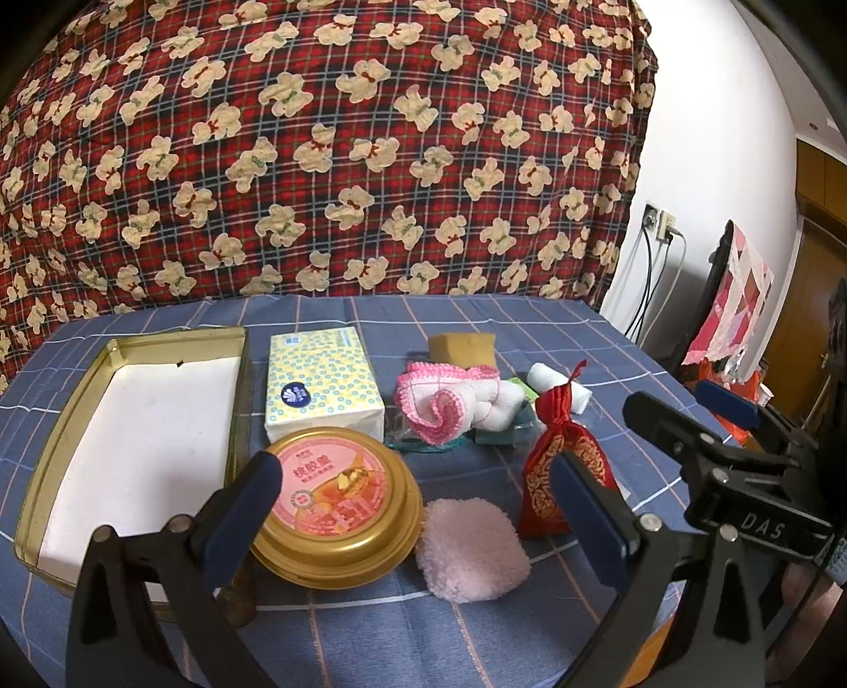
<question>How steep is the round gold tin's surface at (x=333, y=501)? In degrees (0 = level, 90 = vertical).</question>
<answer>1 degree.</answer>
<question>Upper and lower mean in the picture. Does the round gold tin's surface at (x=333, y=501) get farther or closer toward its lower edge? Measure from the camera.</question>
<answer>Closer.</answer>
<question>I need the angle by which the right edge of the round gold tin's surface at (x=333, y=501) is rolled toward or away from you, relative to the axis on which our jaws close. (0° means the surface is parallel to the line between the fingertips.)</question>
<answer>7 degrees away from me.</answer>
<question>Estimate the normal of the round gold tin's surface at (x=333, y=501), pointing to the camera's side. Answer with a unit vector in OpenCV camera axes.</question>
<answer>x=0.15, y=-0.86, z=-0.49</answer>
